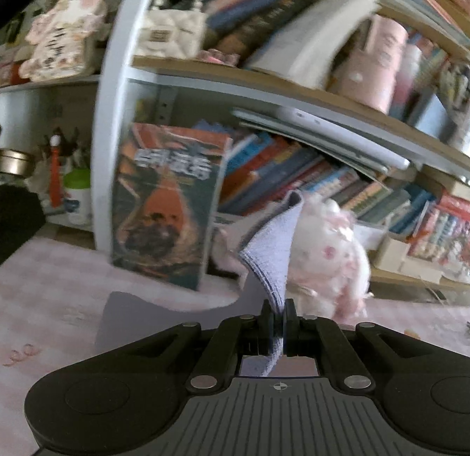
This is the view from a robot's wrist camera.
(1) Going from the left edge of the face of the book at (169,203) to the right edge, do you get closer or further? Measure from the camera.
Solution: closer
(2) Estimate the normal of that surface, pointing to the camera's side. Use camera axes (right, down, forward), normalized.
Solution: (-0.20, 0.16, -0.97)
